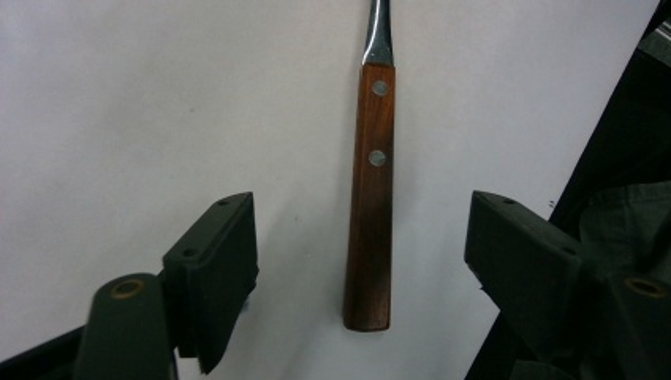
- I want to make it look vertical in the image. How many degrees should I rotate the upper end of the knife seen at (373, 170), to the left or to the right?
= turn it 3° to the left
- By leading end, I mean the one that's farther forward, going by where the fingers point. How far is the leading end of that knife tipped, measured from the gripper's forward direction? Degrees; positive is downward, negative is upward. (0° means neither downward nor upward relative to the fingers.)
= -65
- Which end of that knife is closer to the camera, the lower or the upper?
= the lower end
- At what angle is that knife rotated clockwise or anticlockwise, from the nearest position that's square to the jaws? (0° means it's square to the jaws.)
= 4° clockwise
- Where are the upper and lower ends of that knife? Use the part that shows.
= (382, 0) and (363, 331)
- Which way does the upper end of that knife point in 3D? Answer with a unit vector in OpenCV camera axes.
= [0.07, -0.99, 0.12]
